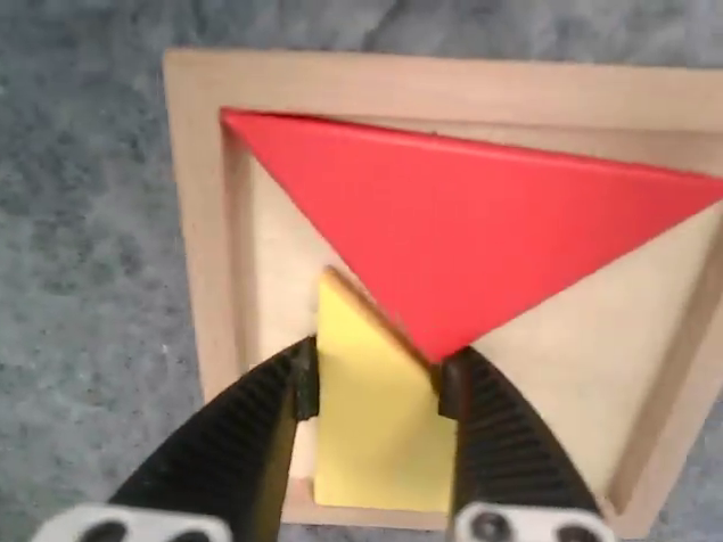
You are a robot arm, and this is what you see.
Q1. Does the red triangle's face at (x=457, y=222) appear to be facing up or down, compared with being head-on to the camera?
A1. down

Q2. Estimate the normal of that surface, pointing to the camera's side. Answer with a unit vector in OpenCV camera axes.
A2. (-0.07, 0.48, -0.87)

